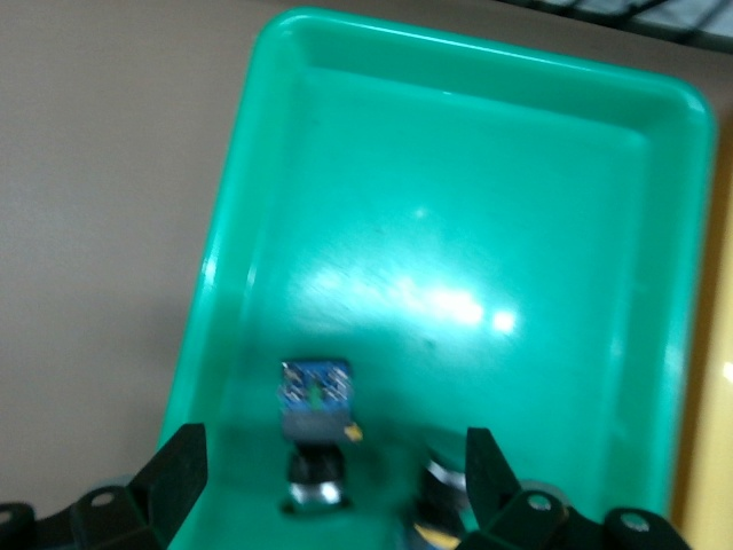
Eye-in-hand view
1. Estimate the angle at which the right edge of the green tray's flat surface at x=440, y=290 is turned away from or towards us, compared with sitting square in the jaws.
0°.
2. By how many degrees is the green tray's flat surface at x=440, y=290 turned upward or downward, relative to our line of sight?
Upward by 4°.
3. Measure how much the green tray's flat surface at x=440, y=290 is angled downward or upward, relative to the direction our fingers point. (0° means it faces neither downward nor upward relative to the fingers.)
Upward by 13°.
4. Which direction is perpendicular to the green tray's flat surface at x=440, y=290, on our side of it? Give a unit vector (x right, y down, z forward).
x=0.00, y=-0.11, z=-0.99
